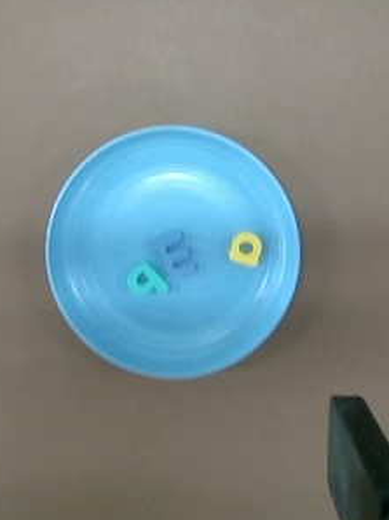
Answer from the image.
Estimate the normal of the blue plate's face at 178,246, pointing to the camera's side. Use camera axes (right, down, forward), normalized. x=0.00, y=0.20, z=-0.98
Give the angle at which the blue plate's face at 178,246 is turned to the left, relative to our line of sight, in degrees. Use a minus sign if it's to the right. 1
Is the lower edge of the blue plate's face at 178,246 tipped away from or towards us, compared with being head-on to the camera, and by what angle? Away from us by 10 deg.
